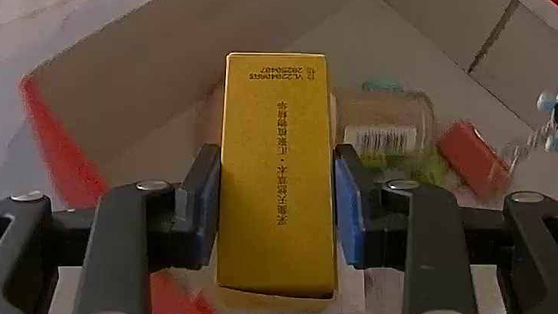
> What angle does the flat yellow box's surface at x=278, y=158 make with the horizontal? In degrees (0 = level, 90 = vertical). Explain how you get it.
Normal (right, down, forward): x=-0.01, y=-0.38, z=-0.92
Up: x=0.17, y=-0.45, z=-0.87
Result: 12 degrees
